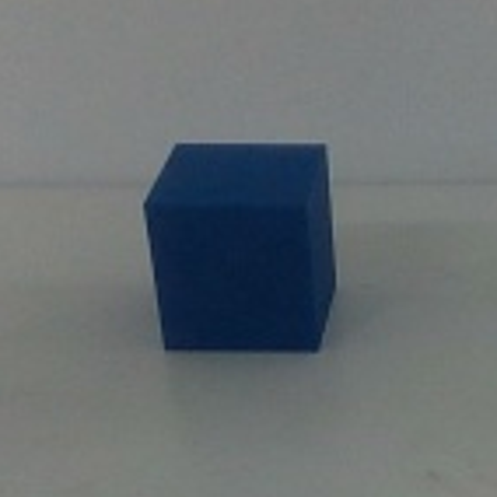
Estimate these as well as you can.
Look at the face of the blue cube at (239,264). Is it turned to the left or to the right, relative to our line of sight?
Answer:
left
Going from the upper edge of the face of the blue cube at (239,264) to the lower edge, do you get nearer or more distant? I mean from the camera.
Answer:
more distant
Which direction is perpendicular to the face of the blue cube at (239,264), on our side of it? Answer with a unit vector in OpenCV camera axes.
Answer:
x=-0.13, y=0.50, z=-0.85
